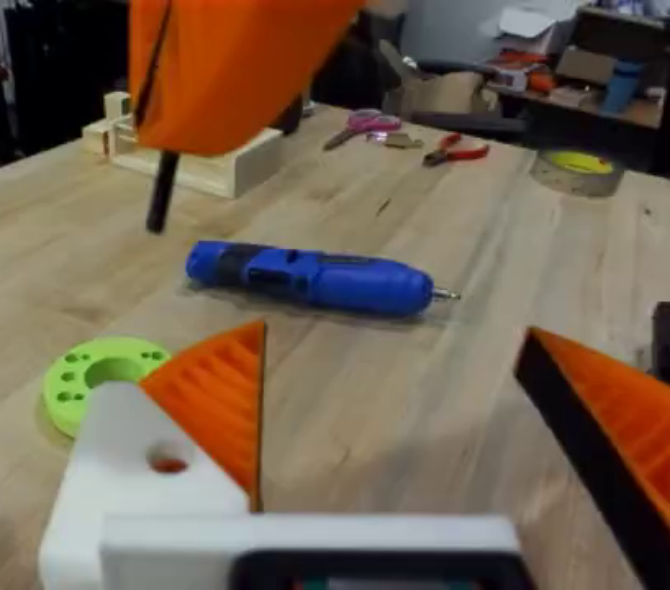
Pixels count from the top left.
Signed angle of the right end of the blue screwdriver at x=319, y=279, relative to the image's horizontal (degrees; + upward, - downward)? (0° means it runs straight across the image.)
-9
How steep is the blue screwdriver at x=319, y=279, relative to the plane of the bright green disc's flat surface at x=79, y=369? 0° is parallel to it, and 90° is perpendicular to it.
2°.
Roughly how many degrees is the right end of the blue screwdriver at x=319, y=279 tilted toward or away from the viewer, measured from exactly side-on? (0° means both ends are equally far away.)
Toward by 5°.
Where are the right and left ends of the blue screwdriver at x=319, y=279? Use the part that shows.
x=459, y=299 and x=187, y=259
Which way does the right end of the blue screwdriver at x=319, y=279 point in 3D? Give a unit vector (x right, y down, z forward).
(0.99, 0.15, -0.05)
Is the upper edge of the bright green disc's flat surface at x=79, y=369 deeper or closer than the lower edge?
Deeper.
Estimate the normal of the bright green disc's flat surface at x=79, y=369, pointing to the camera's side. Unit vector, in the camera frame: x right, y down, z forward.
(0.15, -0.83, -0.53)
